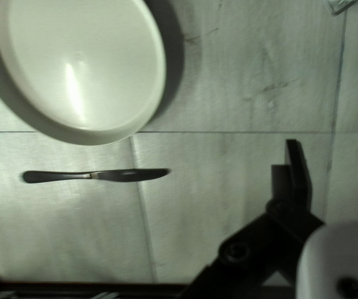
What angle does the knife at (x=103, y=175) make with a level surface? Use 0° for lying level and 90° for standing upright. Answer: 0 degrees.
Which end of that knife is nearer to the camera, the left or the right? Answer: Right.
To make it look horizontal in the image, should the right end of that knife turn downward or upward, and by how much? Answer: Turn it down by 1 degree.
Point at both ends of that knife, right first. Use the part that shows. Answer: (x=170, y=174) and (x=22, y=177)
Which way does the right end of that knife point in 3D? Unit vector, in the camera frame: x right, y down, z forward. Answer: [0.96, -0.02, -0.30]
